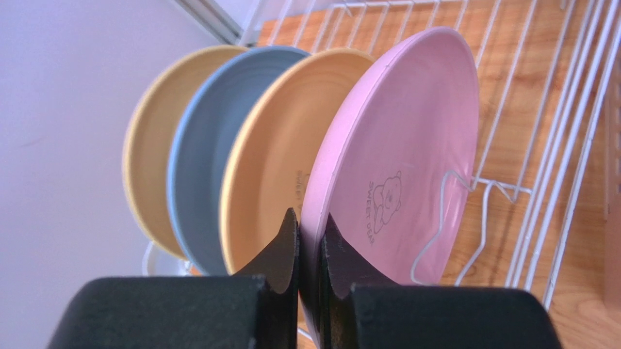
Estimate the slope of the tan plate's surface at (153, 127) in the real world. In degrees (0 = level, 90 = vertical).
84°
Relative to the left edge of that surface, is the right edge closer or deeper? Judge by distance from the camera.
Deeper
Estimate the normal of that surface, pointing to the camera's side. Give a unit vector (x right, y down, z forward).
(0.78, 0.11, -0.62)
